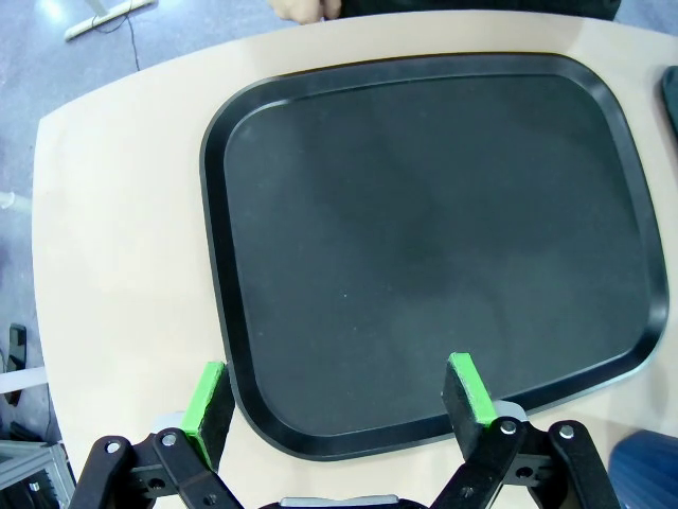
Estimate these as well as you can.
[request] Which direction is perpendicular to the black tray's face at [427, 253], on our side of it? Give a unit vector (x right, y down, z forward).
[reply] [-0.02, -0.12, -0.99]
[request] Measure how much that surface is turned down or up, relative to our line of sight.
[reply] 7 degrees up.
